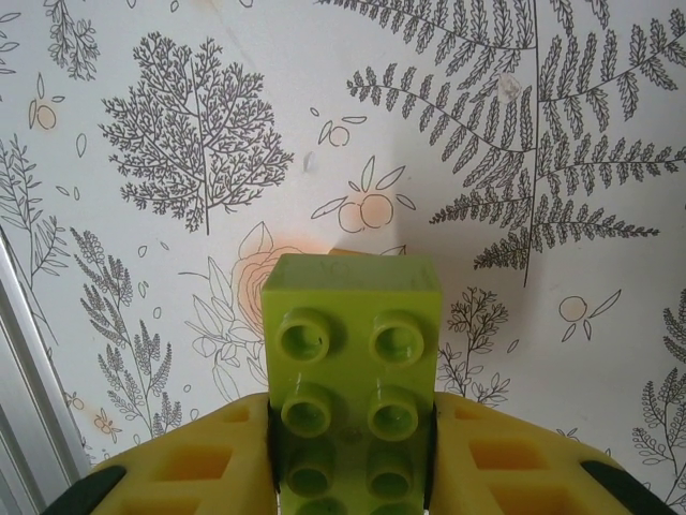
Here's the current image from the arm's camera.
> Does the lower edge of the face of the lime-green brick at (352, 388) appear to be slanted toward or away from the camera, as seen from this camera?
Away
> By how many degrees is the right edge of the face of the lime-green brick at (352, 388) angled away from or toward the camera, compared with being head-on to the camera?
1 degree toward
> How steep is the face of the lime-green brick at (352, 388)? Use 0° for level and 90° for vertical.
11 degrees
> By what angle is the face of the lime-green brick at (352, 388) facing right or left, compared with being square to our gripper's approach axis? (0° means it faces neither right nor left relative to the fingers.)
2 degrees left
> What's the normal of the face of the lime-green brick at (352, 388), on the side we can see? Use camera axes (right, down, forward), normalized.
[-0.04, 0.26, -0.96]
